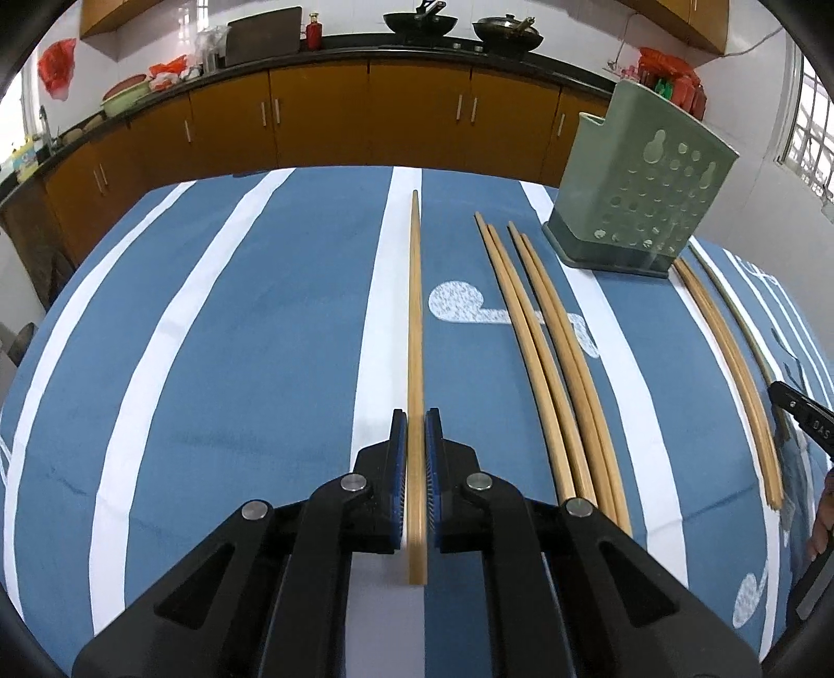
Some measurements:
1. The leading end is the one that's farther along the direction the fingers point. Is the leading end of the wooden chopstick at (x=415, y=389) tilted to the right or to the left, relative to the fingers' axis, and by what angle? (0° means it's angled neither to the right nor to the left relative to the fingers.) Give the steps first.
Ends: upper (x=414, y=190); lower (x=417, y=585)
Axis, lower to upper (right, down, forward): [-0.01, -0.78, 0.62]
Fingers: [-0.02, -0.27, 0.96]
Result: 0°
